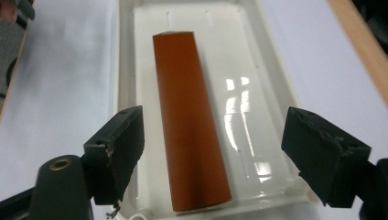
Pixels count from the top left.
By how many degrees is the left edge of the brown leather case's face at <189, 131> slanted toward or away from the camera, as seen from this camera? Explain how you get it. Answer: Normal (right, down, forward): [0.04, -0.41, -0.91]
Result: toward by 1°
